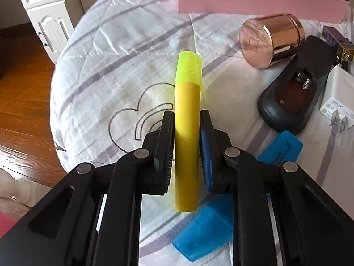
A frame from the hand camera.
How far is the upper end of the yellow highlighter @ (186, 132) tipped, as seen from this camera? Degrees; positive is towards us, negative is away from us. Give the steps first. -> Ends: upper (189, 51); lower (183, 211)
Axis, lower to upper (right, down, forward): [0.05, -1.00, 0.08]
Result: -6
